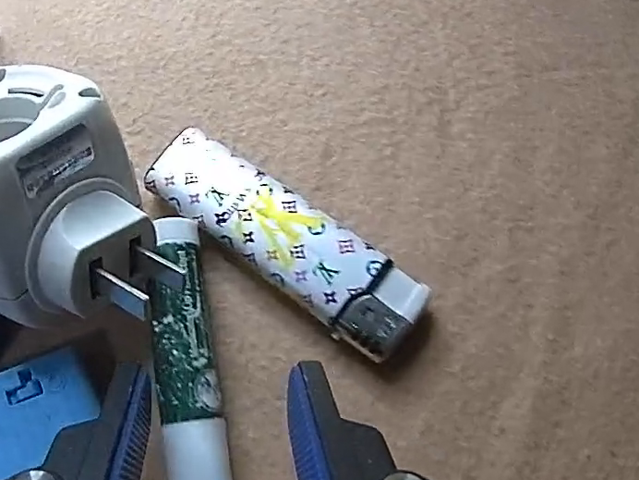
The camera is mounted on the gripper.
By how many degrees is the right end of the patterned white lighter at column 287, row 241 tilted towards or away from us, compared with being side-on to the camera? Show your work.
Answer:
Ends: right column 410, row 335; left column 163, row 147
Axis, left to right (right, down, forward): [0.79, 0.59, -0.19]
Result: 14° towards us
